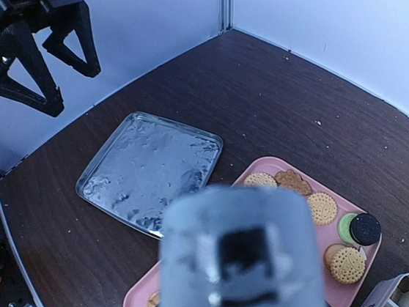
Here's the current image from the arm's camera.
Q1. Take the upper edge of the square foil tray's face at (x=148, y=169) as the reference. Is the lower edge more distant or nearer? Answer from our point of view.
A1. nearer

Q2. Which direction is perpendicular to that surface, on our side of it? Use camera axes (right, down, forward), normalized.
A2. (-0.06, -0.58, -0.81)

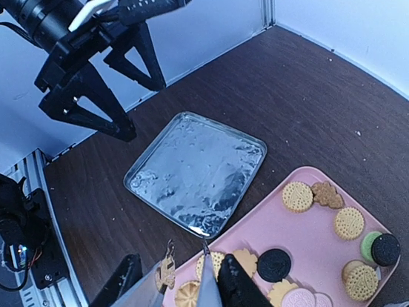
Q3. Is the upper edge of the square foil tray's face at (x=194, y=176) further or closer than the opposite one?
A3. further

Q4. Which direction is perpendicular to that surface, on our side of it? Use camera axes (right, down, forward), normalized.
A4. (-0.14, -0.54, -0.83)

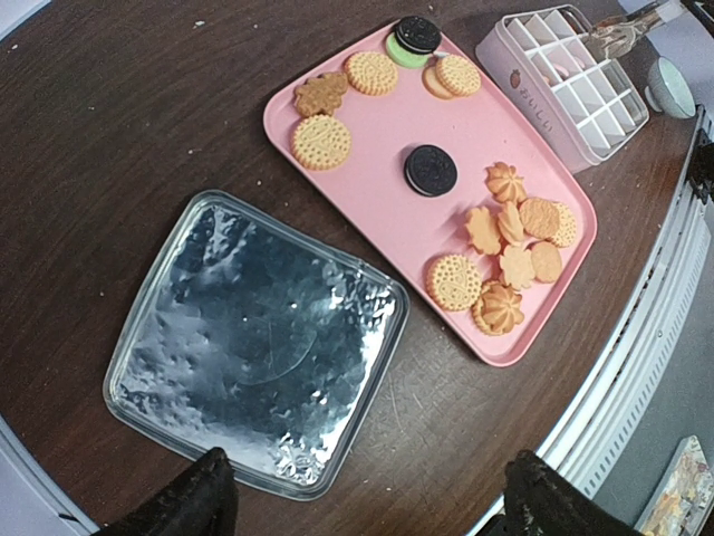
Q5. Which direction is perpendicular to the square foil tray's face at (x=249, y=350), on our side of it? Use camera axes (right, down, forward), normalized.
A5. (0.26, -0.14, -0.95)

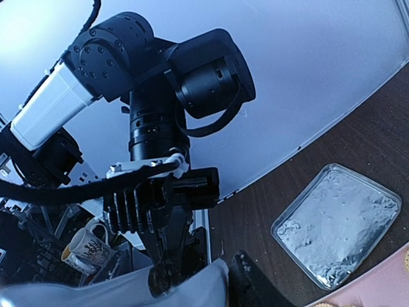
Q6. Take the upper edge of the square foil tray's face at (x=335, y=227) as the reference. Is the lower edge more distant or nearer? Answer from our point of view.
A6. nearer

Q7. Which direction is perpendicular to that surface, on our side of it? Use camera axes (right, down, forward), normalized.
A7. (-0.62, -0.63, -0.47)

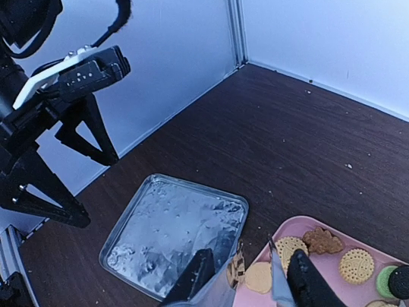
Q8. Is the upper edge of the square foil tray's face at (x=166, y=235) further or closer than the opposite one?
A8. further

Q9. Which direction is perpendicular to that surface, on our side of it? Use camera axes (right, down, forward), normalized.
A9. (-0.20, -0.65, -0.74)

